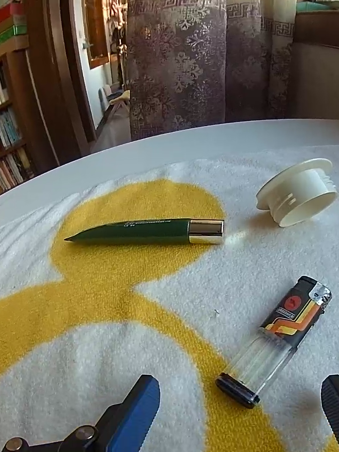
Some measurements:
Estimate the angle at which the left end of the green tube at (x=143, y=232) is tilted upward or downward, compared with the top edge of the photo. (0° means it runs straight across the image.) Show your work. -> Ends: left (x=65, y=238); right (x=223, y=231)
Result: 2° down
